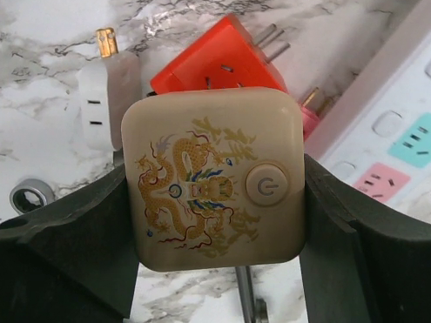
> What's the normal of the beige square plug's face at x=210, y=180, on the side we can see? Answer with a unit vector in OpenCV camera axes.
x=-0.03, y=0.21, z=-0.98
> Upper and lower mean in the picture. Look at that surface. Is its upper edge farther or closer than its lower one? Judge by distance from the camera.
Closer.
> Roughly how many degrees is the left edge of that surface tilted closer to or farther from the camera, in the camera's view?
Farther by 3°.
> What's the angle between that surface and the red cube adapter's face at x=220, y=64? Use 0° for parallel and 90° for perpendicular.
14°.
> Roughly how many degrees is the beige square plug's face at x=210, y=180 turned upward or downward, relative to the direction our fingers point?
Up by 45°.
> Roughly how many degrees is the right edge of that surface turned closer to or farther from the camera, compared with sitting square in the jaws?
Farther by 2°.
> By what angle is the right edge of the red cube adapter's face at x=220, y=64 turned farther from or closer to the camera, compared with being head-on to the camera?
Closer by 5°.
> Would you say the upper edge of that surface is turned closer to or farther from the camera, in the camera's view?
Closer.
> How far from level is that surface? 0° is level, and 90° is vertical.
1°.
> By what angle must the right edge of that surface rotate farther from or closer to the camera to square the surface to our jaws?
Turn it farther from the camera by 2°.
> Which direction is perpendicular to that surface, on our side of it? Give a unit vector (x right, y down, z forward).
x=-0.11, y=0.44, z=-0.89
